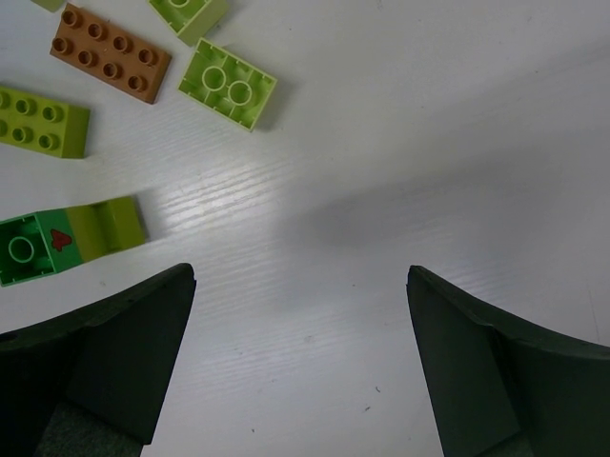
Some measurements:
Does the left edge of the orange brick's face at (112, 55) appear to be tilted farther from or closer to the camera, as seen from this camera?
farther

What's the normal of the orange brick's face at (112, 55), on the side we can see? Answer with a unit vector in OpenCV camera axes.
(-0.07, 0.15, -0.99)

